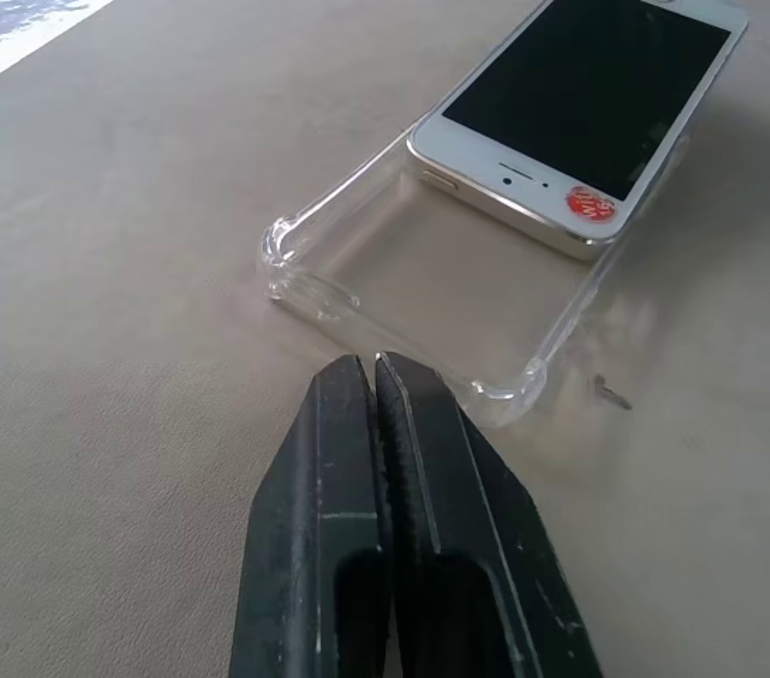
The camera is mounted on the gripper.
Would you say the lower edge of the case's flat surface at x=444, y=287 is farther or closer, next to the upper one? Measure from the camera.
closer

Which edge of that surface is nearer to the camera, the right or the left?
the left edge

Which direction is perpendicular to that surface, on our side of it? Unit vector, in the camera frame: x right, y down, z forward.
(0.16, -0.56, -0.82)

